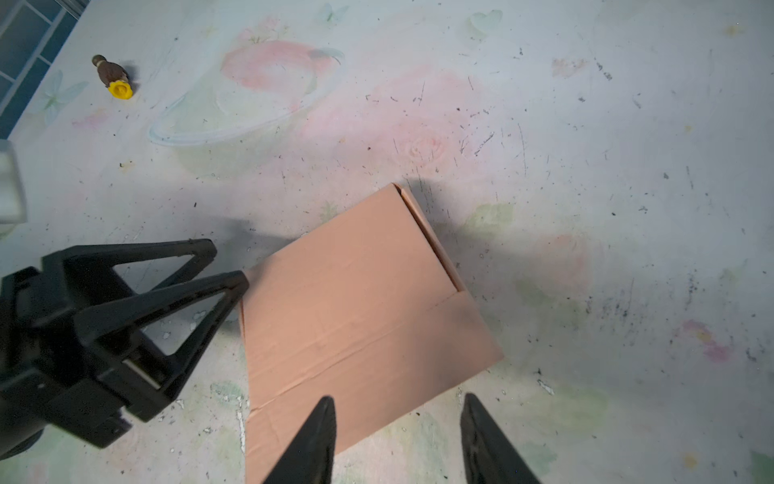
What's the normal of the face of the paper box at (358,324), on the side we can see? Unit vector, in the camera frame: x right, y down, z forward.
(-0.31, -0.50, -0.81)

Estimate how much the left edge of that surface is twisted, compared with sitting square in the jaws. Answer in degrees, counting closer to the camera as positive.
-17

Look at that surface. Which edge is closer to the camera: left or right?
right

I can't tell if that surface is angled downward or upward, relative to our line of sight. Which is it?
up

